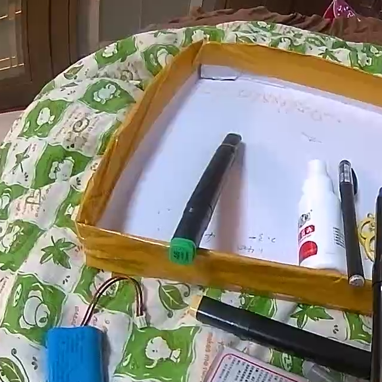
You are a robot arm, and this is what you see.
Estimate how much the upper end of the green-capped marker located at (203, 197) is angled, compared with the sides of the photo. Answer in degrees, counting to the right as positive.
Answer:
24
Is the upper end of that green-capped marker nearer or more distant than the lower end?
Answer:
More distant
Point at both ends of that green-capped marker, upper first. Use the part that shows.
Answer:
(234, 132) and (177, 263)
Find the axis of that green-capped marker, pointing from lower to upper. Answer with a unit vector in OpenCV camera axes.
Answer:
(0.24, -0.49, 0.84)
